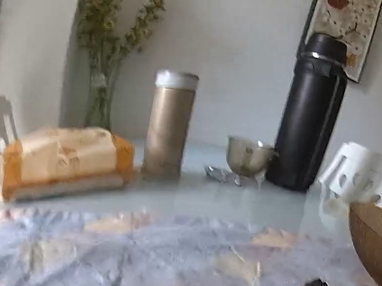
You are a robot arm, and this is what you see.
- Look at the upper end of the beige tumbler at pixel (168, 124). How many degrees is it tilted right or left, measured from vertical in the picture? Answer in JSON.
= {"direction": "right", "degrees": 8}
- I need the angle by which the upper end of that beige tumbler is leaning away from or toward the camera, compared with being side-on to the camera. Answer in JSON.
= {"direction": "toward", "degrees": 4}
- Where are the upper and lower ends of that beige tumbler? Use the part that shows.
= (177, 71) and (161, 178)
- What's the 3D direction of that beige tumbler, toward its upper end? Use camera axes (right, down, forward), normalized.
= [0.14, -0.98, -0.12]
